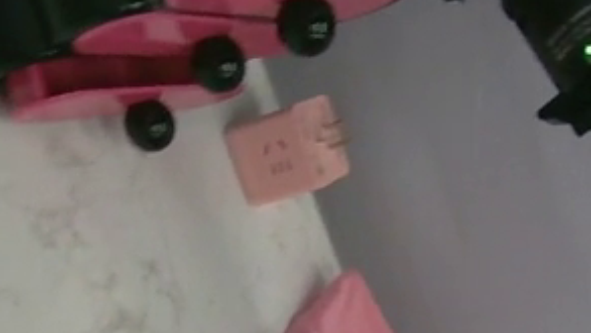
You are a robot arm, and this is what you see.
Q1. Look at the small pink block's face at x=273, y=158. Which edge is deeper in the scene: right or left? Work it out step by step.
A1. Normal (right, down, forward): (-0.38, 0.18, -0.91)
Result: Left.

